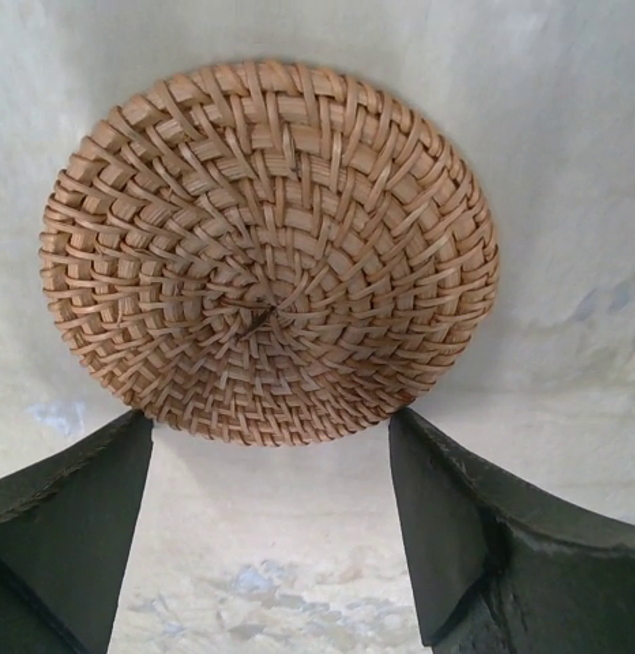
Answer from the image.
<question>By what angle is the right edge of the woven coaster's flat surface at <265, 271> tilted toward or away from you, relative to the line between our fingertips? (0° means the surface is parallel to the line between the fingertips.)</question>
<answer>0 degrees</answer>
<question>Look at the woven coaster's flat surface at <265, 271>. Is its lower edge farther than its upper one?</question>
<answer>yes</answer>
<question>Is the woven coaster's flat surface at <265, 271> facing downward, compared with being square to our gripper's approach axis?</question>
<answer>no</answer>
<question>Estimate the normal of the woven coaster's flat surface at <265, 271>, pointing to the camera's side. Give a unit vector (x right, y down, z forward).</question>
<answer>[0.04, 0.59, -0.81]</answer>
